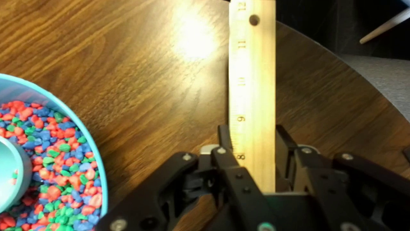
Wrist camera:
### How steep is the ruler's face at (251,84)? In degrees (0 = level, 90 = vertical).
4°

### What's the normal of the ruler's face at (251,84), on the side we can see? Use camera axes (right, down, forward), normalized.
(-0.05, -0.01, -1.00)

